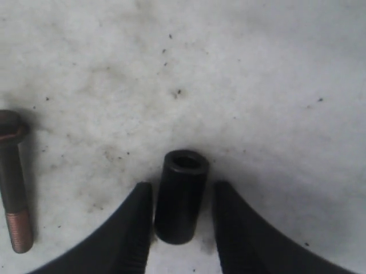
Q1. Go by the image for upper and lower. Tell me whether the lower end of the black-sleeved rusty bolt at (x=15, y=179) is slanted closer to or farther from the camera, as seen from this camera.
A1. Farther from the camera

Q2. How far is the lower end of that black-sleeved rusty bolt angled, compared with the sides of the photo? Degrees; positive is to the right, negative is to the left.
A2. 3

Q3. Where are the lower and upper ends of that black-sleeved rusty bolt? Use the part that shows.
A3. (x=19, y=253) and (x=12, y=110)

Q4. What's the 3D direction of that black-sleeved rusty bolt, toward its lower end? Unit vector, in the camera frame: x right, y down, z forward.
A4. x=-0.21, y=0.86, z=0.46

